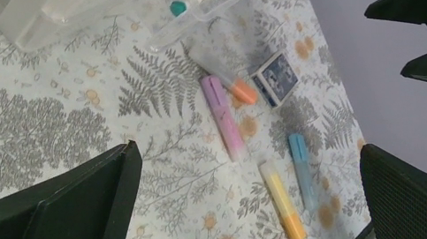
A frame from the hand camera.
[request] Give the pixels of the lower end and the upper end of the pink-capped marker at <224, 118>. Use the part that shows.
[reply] <240, 160> and <208, 76>
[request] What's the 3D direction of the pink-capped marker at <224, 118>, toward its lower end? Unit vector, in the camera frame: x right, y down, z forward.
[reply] (0.36, 0.93, 0.02)
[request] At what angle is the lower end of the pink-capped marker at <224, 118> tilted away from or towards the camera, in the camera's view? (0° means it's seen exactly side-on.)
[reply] 2° away.
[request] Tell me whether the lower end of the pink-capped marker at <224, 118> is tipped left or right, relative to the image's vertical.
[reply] Right.
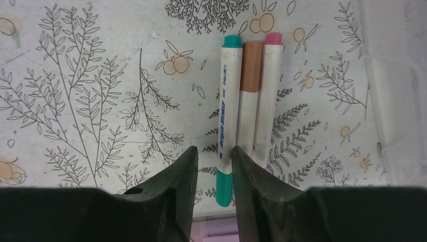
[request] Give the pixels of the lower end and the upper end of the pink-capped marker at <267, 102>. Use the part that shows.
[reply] <259, 167> and <274, 32>
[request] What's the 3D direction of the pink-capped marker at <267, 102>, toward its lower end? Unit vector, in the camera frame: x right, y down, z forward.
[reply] (-0.02, 0.94, 0.35)
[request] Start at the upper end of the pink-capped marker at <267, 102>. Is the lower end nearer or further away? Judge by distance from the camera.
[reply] Further away.
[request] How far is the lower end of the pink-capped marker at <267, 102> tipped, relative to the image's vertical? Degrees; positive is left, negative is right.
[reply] 6
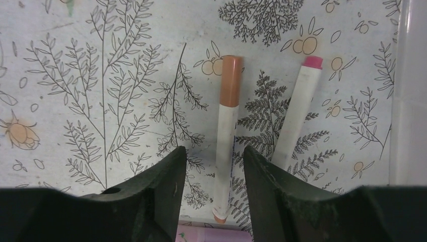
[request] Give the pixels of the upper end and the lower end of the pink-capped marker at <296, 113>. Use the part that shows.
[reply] <316, 56> and <277, 167>
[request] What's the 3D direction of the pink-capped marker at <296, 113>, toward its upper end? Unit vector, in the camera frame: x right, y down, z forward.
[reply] (0.19, -0.92, -0.34)
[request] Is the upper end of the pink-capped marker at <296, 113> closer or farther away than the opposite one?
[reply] Closer.
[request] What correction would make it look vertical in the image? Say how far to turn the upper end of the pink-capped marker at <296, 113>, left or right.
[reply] Turn it 19° left.
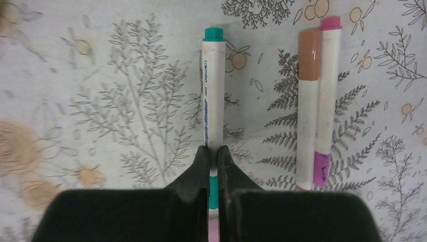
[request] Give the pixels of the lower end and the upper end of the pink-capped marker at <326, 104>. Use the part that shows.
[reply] <319, 185> and <333, 16>
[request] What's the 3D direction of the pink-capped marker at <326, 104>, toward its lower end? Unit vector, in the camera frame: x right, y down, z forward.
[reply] (0.11, 0.93, 0.35)
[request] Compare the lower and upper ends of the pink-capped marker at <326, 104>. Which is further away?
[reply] Lower.
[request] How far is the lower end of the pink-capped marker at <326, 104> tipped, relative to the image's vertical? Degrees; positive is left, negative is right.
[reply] 5
